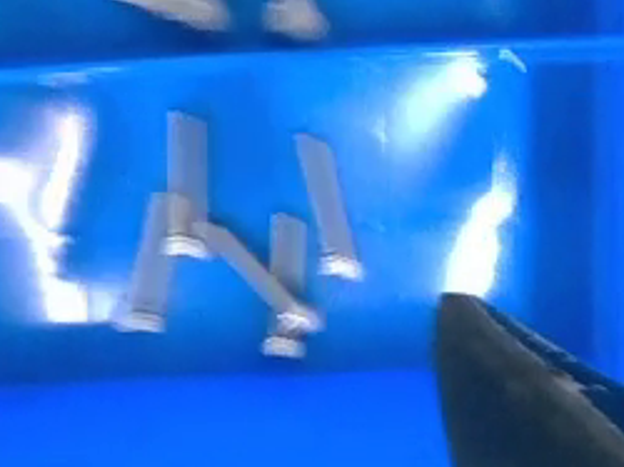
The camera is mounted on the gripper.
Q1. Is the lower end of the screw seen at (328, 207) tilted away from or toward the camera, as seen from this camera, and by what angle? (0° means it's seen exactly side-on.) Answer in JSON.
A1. {"direction": "away", "degrees": 10}

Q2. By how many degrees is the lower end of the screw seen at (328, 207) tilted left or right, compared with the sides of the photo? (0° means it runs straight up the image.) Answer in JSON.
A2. {"direction": "right", "degrees": 13}

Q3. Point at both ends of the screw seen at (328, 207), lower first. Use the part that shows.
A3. (345, 281) and (311, 132)

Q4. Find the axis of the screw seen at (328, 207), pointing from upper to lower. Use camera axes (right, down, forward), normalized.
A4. (0.22, 0.95, 0.20)

